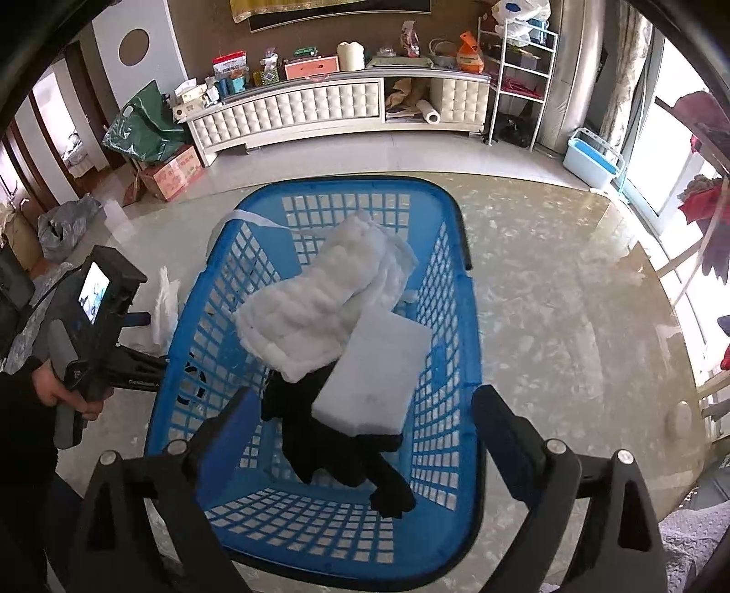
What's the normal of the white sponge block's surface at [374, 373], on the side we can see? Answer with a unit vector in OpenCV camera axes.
(0.14, -0.60, -0.79)
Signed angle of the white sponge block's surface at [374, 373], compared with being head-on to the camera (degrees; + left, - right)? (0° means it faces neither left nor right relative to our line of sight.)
-10
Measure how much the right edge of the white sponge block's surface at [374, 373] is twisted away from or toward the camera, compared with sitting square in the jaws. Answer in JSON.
{"direction": "away", "degrees": 8}
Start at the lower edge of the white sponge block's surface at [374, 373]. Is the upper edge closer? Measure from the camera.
no
